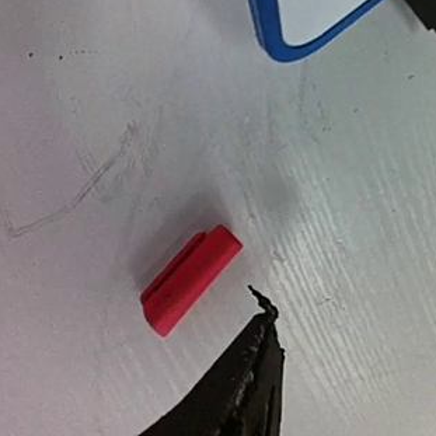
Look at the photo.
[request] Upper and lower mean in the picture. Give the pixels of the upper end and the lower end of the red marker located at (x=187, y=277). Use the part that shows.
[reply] (x=230, y=232) and (x=145, y=322)
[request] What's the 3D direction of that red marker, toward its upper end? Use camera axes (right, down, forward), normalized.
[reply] (0.70, -0.72, -0.05)
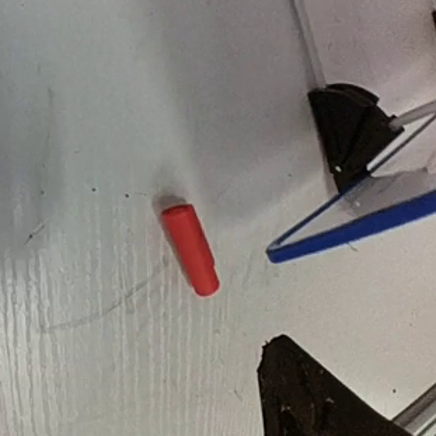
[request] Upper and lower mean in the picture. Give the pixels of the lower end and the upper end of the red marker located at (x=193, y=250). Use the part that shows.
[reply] (x=210, y=295) and (x=175, y=205)
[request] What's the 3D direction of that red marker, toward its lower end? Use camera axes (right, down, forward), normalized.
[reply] (0.31, 0.84, 0.45)
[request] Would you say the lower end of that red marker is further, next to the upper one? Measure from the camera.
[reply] Yes.
